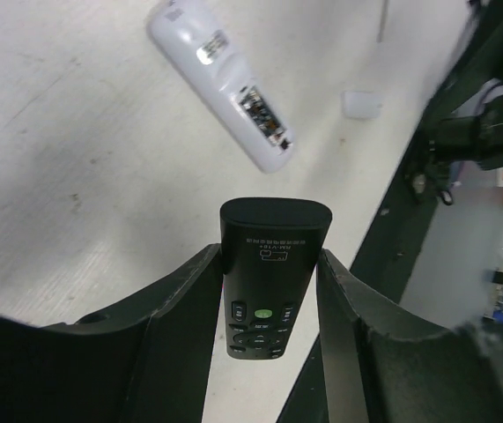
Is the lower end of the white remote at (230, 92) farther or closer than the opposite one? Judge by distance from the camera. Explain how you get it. Ends: lower (283, 166); upper (167, 4)
Axis, upper to lower (right, down, forward): [0.56, 0.63, 0.53]
Result: Farther.
